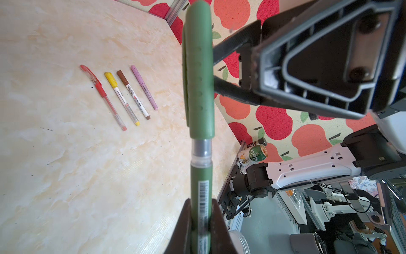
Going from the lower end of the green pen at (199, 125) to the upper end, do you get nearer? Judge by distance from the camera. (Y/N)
Y
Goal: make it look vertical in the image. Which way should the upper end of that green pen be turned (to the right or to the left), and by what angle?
Turn it right by 2 degrees
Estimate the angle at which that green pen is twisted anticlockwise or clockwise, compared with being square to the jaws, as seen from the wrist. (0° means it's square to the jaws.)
Anticlockwise by 2 degrees
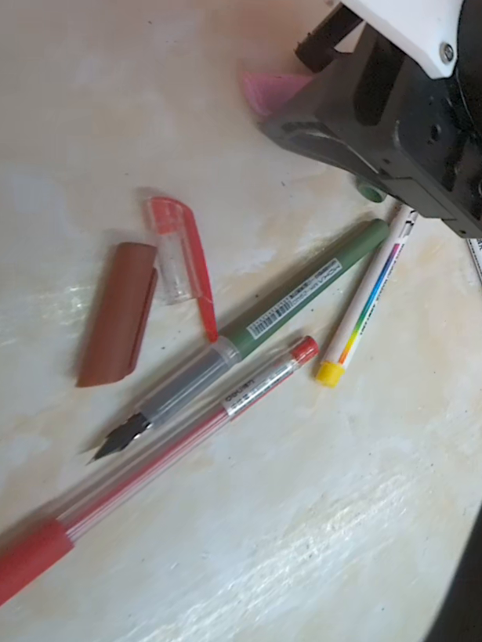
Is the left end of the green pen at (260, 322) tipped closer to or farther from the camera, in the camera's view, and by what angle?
Closer by 18 degrees
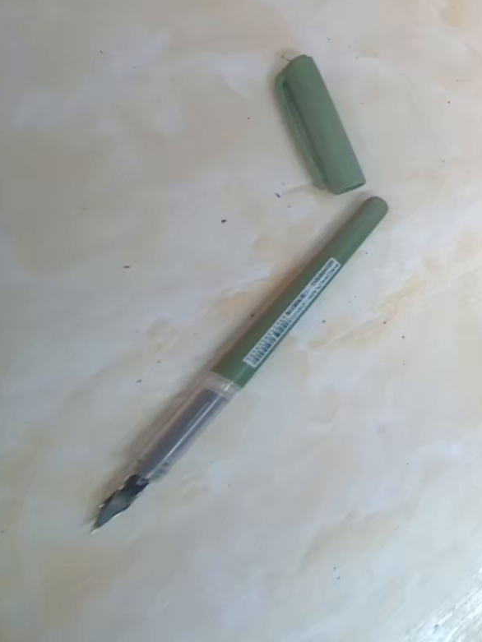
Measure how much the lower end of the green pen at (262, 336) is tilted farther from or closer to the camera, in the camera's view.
Closer by 7 degrees
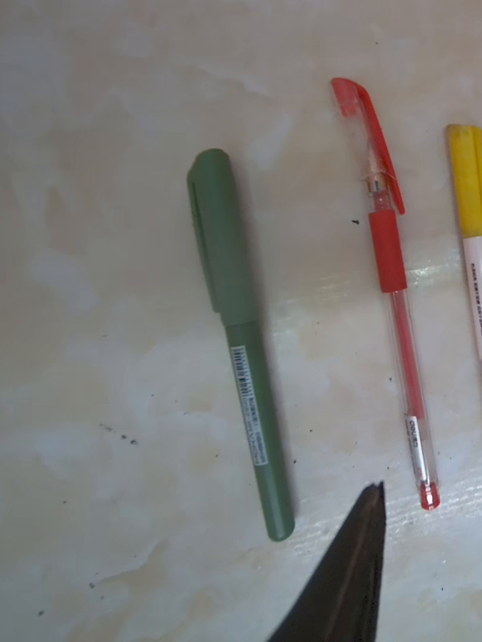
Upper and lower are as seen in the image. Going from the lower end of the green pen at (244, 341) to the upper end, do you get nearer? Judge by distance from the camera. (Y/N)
Y
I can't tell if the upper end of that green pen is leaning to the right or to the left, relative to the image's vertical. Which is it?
Left
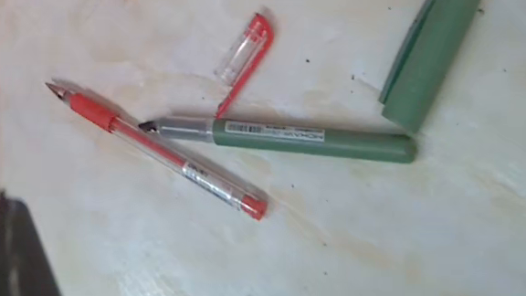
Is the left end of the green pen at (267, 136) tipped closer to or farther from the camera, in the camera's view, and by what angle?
Farther by 21 degrees
